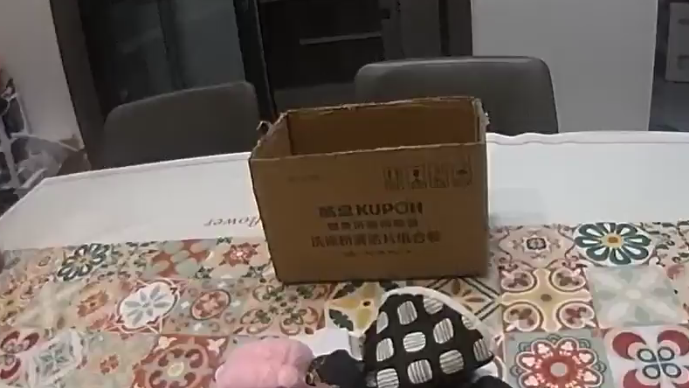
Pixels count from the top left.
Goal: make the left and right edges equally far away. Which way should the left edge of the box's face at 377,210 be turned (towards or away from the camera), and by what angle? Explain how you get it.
Normal (right, down, forward): (-0.18, 0.48, -0.86)
Result: turn it towards the camera by 9 degrees
